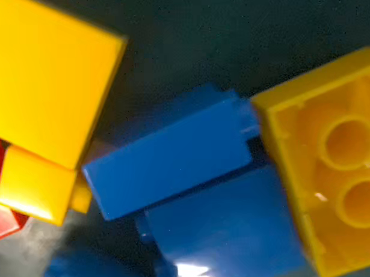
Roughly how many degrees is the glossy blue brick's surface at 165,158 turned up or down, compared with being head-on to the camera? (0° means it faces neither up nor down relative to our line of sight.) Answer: 13 degrees down
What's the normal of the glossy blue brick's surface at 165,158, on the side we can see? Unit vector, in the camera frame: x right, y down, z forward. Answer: [0.13, 0.18, -0.98]
